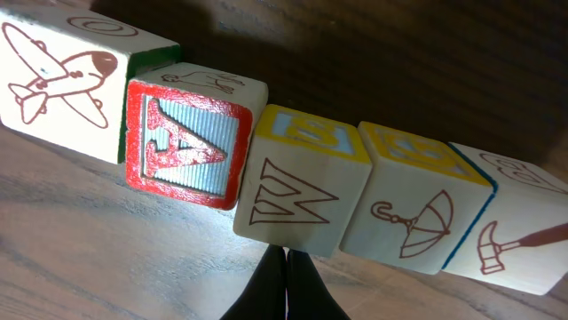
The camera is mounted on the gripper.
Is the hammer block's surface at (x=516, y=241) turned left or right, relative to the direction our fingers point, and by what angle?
3 degrees left.
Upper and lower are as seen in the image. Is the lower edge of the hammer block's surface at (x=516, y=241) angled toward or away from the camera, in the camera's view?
Away from the camera.
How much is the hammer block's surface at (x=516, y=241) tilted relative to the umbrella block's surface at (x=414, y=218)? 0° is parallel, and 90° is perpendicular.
1 degree.
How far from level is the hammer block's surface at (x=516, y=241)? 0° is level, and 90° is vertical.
2 degrees.
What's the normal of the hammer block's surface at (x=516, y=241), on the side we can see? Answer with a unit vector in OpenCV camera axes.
(-0.05, 0.39, -0.92)
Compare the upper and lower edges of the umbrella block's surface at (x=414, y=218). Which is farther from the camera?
The lower edge.
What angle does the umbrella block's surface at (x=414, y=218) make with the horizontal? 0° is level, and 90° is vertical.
2 degrees.
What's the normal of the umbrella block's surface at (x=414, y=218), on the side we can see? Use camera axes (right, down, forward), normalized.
(-0.05, 0.41, -0.91)
